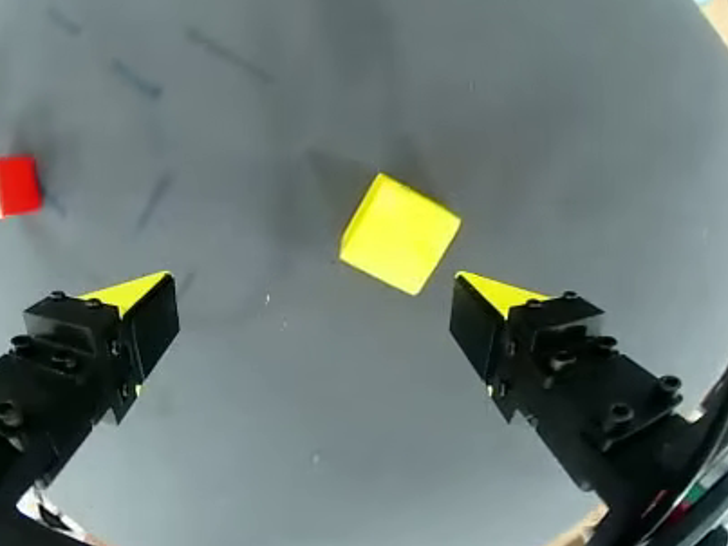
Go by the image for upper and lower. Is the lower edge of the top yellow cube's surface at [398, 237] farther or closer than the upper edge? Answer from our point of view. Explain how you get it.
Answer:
Normal (right, down, forward): x=0.01, y=0.32, z=-0.95
Result: Farther.
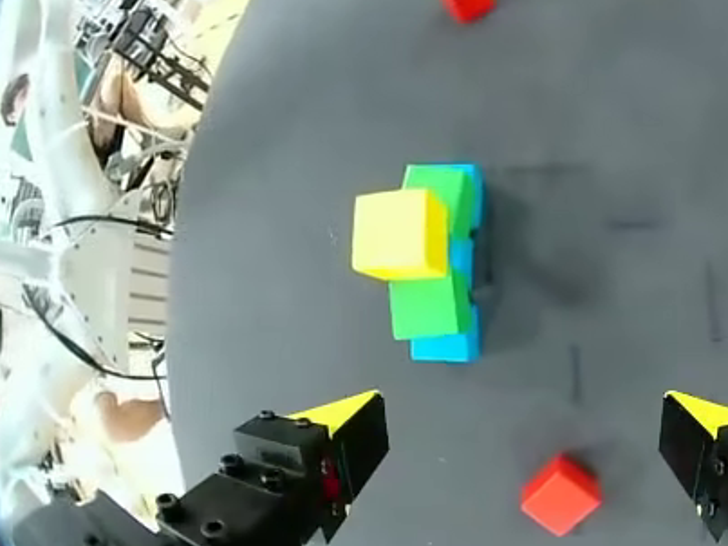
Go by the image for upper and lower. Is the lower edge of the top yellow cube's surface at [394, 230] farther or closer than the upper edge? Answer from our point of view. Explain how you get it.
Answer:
Normal (right, down, forward): x=-0.48, y=-0.14, z=-0.87
Result: Closer.
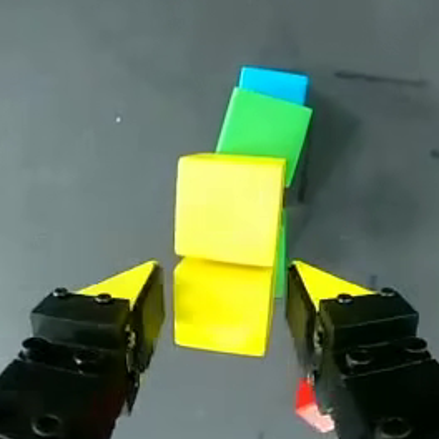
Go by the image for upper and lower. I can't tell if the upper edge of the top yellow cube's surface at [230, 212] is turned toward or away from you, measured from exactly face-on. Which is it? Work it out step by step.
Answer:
Normal (right, down, forward): x=-0.23, y=0.24, z=-0.94
Result: Toward.
